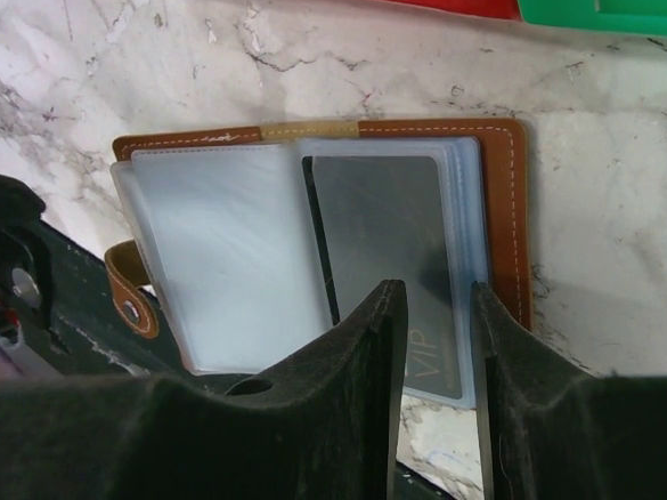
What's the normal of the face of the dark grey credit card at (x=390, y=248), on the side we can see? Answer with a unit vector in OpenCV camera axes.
(-0.61, 0.39, -0.69)
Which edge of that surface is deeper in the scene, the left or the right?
the left edge
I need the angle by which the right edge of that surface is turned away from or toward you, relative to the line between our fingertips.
25° toward me
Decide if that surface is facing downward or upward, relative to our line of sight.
downward
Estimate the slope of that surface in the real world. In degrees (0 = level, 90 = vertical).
3°
